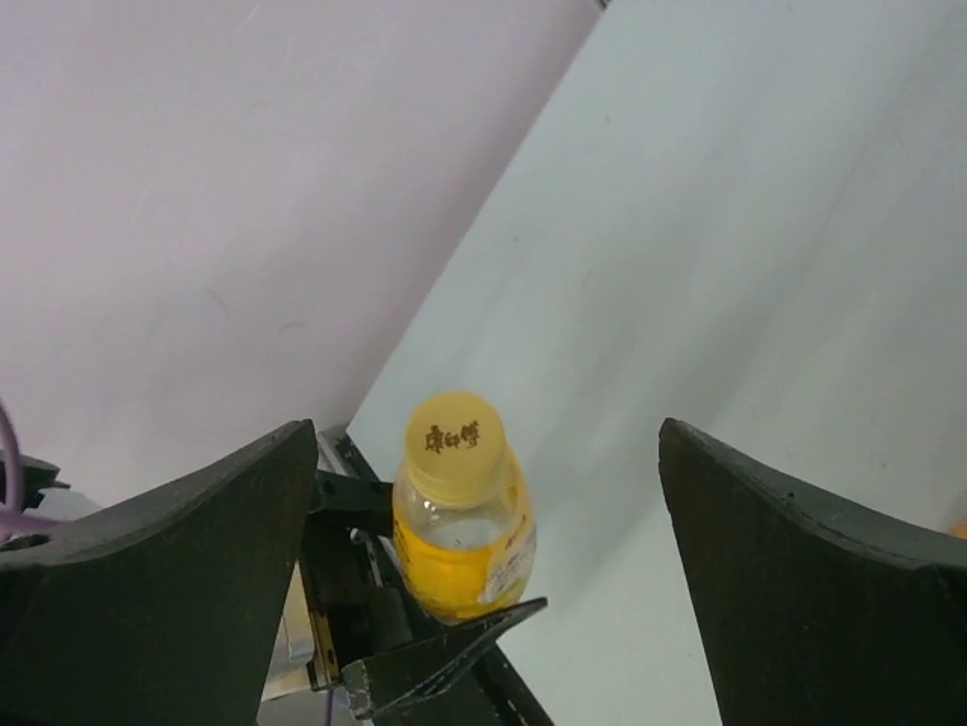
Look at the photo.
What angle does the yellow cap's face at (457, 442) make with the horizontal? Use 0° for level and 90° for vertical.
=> 41 deg.
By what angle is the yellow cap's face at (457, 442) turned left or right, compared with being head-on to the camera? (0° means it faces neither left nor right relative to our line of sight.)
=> Left by 5 deg.
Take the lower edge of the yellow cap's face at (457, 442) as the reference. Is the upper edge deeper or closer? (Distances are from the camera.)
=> Deeper.
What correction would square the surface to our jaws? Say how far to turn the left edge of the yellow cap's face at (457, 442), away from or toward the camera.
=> Turn it toward the camera by 1 deg.
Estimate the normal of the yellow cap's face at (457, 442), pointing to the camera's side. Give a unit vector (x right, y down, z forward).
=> x=-0.04, y=-0.40, z=-0.91
